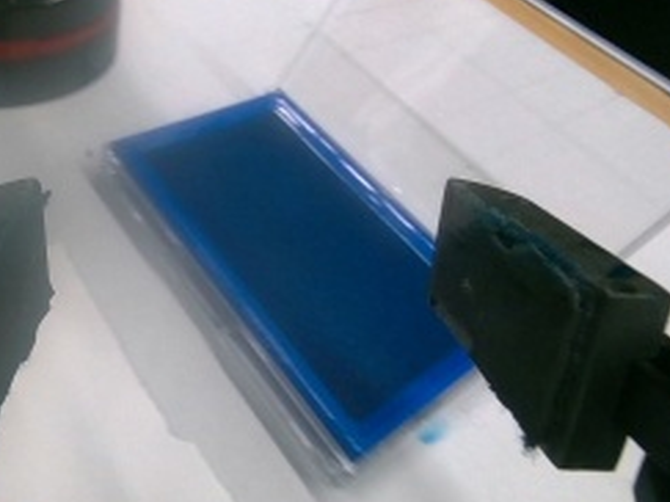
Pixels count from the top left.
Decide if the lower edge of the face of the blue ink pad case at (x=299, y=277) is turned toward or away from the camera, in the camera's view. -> toward the camera
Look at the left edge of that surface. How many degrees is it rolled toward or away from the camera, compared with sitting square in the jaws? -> toward the camera by 10 degrees
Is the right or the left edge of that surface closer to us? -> the left edge
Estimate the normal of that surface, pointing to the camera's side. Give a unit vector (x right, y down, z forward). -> [0.35, -0.59, -0.73]
